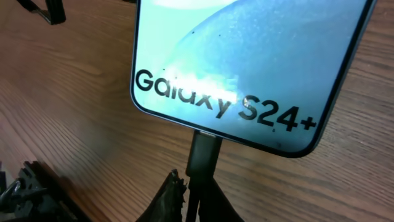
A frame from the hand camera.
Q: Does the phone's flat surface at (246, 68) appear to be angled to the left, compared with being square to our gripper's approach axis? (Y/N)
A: Y
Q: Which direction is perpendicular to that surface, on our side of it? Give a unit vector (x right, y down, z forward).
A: [-0.30, 0.23, -0.93]
